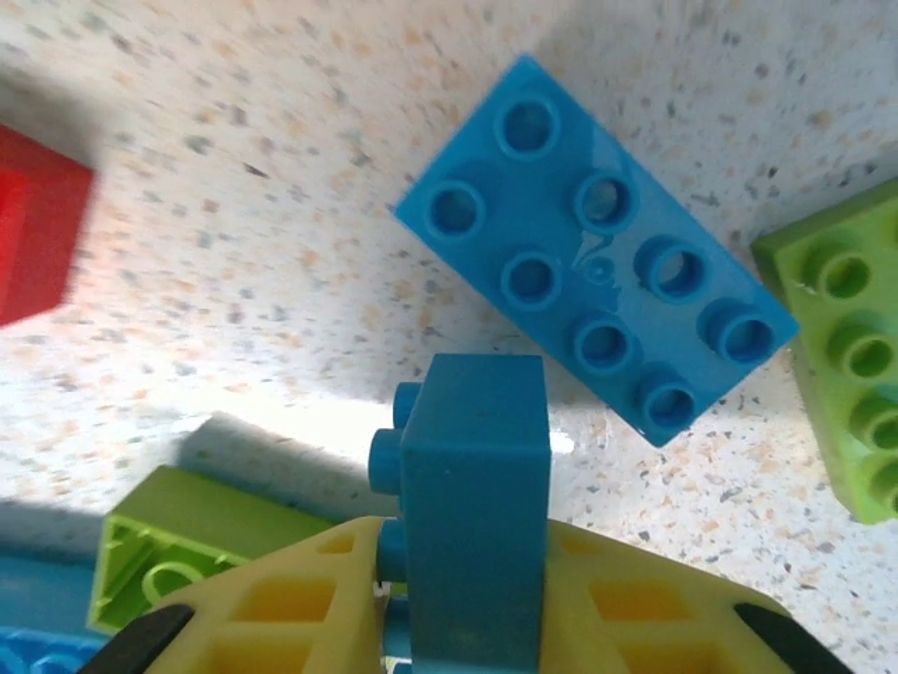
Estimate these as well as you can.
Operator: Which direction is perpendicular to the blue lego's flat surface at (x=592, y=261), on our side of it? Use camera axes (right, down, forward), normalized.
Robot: (-0.06, 0.31, -0.95)
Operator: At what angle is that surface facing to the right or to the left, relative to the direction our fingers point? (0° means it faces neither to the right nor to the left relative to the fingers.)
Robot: Left by 3°
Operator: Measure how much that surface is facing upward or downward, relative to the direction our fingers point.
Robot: Up by 8°
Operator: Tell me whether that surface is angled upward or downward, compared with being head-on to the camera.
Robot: Down
